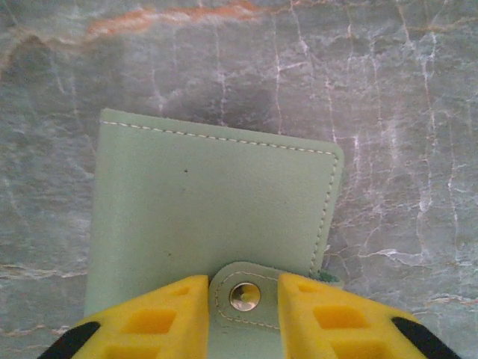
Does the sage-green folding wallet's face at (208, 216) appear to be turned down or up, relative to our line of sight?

down

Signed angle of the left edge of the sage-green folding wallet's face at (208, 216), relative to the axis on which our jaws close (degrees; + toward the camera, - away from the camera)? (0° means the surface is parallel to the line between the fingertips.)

5

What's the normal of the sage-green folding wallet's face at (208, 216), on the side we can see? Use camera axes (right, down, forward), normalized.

(0.08, 0.17, -0.98)

